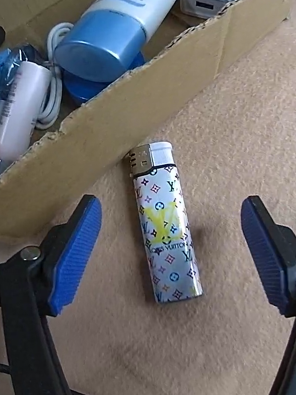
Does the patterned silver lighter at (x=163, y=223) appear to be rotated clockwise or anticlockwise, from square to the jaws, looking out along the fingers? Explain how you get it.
Ends: upper (x=147, y=143); lower (x=180, y=301)
Axis, lower to upper (right, down, forward): [-0.18, -0.96, 0.21]
Fingers: [0.07, -0.49, 0.87]
Result: anticlockwise
